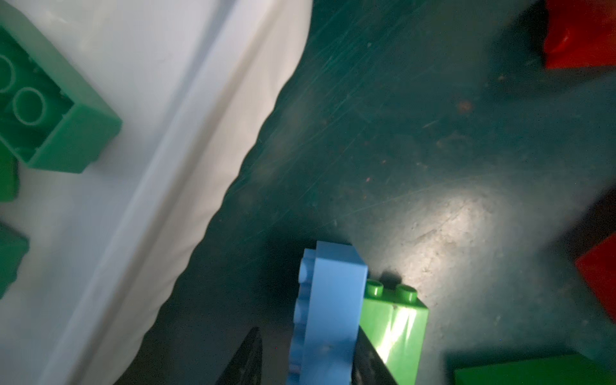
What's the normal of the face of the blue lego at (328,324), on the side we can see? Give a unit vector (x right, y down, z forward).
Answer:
(0.01, -0.02, -1.00)
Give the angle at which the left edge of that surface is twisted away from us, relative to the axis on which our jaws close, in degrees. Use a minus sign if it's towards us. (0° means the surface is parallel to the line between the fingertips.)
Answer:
1
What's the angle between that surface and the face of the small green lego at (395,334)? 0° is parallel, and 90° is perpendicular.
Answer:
2°
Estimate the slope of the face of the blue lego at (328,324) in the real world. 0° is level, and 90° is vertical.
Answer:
3°
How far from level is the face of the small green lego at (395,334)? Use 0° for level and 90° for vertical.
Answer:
1°
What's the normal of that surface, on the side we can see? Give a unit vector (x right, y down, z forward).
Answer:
(-0.01, 0.01, -1.00)
